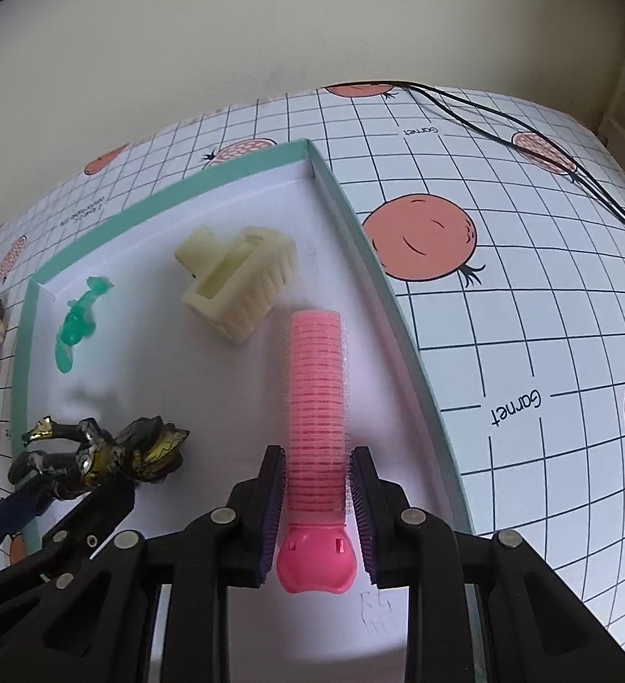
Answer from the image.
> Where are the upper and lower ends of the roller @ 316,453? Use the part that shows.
314,310 and 317,594
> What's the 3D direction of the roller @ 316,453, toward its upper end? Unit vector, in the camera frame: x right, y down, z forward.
x=-0.01, y=-0.92, z=0.40
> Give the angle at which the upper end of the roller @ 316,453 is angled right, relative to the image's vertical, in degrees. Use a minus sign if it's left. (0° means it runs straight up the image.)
-1
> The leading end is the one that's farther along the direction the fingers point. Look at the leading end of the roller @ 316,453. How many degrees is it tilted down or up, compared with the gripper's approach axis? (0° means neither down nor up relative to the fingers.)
57° up
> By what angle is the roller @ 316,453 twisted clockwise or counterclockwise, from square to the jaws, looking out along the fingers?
1° counterclockwise
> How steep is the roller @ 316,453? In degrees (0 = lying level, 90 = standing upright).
1°
